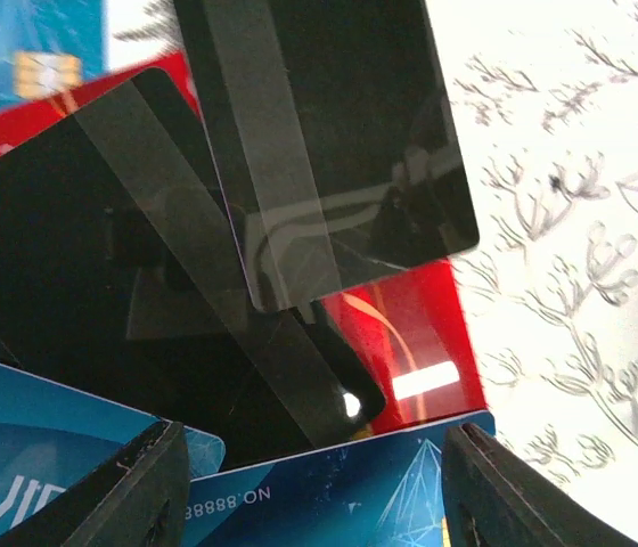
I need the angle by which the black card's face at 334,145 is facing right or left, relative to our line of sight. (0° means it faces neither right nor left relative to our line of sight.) Right by 17 degrees.
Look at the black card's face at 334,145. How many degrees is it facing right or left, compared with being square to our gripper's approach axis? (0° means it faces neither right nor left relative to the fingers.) Right by 16 degrees.
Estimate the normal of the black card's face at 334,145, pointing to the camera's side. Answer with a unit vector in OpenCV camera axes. (0.26, 0.05, -0.97)
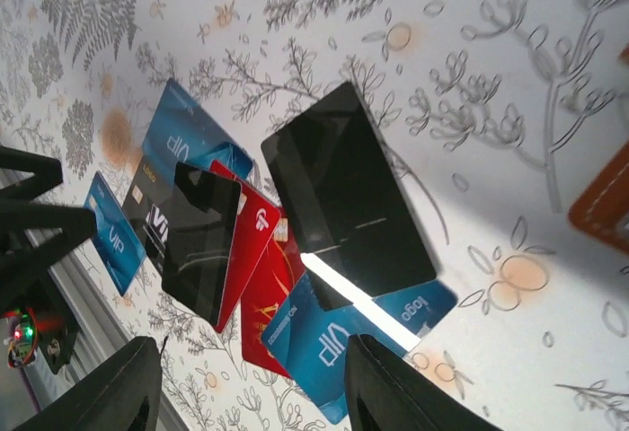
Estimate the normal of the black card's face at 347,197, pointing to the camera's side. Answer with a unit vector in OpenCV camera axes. (-0.52, 0.07, -0.85)
